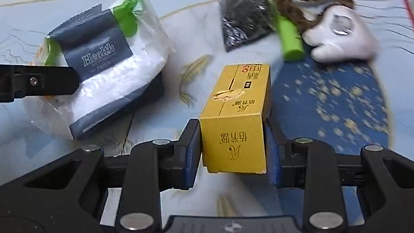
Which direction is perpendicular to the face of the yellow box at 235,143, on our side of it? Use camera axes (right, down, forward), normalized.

(-0.29, 0.28, -0.92)

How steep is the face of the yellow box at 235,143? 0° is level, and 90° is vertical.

43 degrees

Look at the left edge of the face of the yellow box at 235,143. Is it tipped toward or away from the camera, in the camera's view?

away

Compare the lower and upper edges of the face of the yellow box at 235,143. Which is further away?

lower

